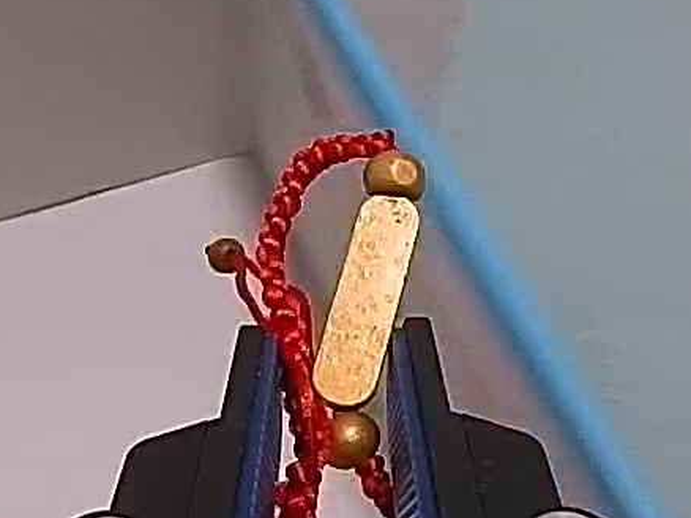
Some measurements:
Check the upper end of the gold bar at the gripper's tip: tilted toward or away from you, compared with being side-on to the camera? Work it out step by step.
Ends: upper 398,195; lower 336,406
Axis, lower to upper (right, down, forward): (0.27, -0.88, 0.39)
Result: away
